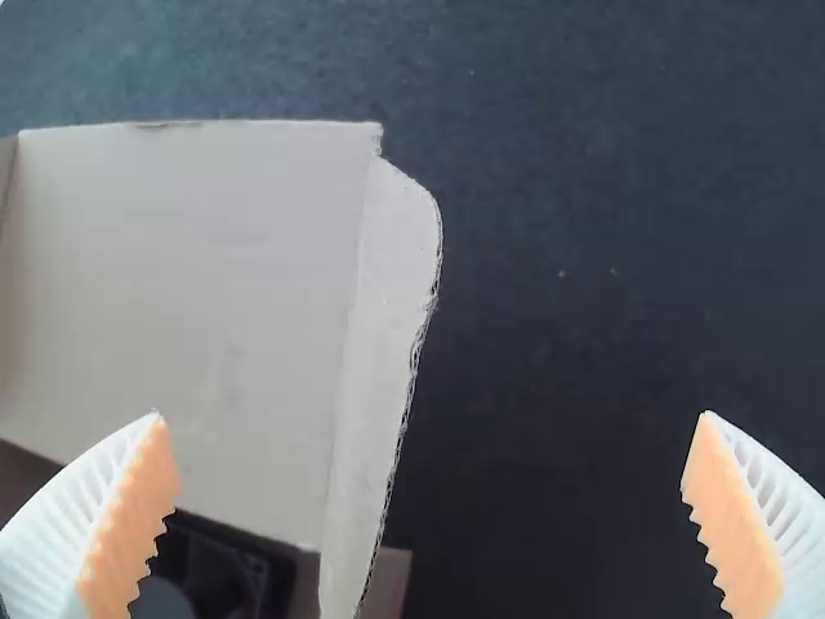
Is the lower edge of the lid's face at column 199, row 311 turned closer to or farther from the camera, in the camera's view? Closer to the camera.
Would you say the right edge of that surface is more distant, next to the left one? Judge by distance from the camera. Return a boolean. False
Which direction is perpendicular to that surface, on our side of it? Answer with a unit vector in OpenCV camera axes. [-0.22, -0.13, -0.97]
